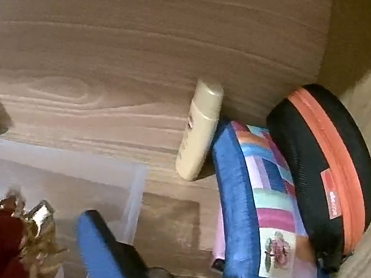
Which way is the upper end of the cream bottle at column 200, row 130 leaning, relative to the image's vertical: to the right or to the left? To the right
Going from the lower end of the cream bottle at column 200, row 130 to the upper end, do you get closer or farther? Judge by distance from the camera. Closer
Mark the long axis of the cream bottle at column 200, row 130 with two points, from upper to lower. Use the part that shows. column 212, row 80 and column 184, row 178
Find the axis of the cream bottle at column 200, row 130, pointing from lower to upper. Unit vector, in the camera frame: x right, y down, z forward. (0.25, -0.81, -0.54)
